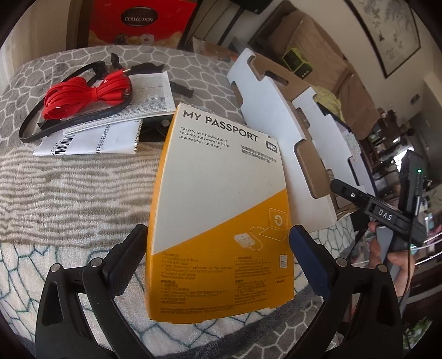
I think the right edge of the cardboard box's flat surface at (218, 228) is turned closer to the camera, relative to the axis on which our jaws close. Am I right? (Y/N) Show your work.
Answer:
Normal (right, down, forward): x=0.45, y=-0.37, z=-0.81
Line between the fingertips: x=1.00, y=0.01, z=0.02
Result: N
